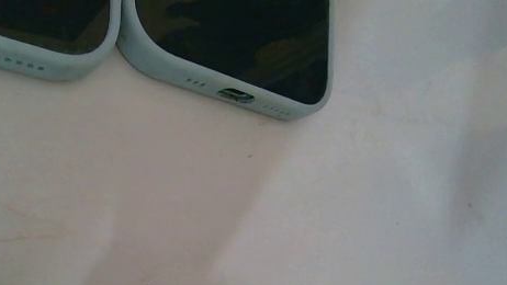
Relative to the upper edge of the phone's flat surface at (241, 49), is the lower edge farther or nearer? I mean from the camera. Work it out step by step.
Normal (right, down, forward): (0.68, -0.23, -0.70)
Result: nearer
